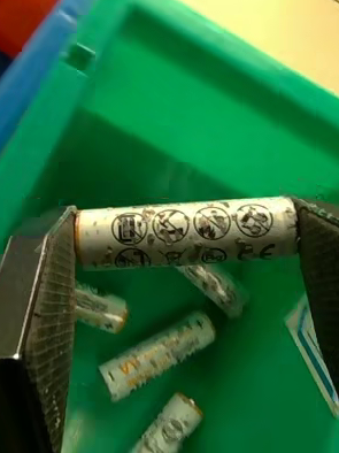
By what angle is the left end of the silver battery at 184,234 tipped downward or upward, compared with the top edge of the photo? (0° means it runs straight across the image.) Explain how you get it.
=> Ends: left 76,244; right 297,224
Result: Down by 5°.
